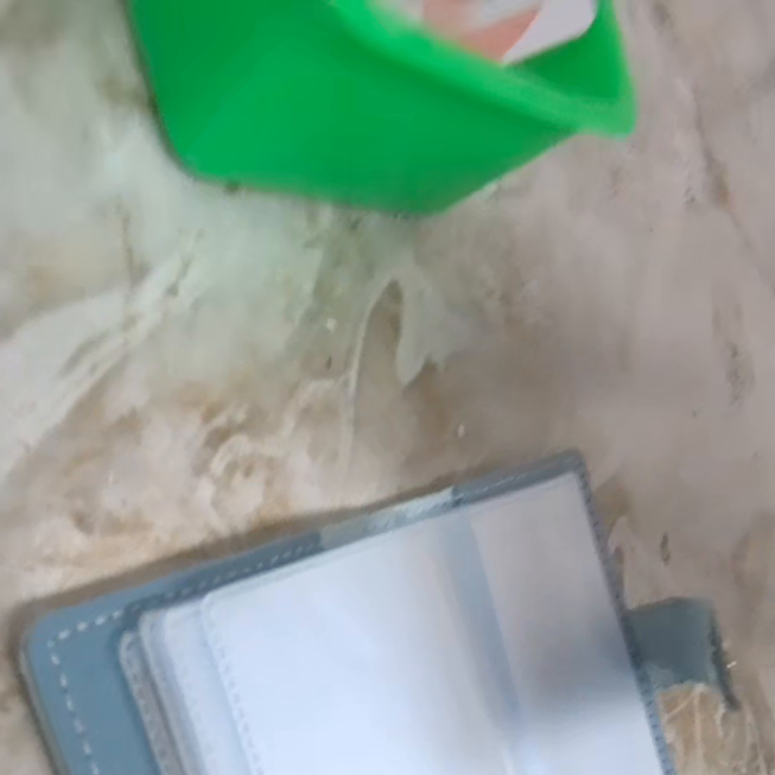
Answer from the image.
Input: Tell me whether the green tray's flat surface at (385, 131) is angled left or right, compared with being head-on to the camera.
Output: Right
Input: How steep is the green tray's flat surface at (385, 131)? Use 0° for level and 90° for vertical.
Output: 79°
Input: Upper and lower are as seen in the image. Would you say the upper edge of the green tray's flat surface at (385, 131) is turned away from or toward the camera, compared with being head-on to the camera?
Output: Toward the camera
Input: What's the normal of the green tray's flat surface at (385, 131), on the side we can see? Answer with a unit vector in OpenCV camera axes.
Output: [0.15, 0.98, -0.14]
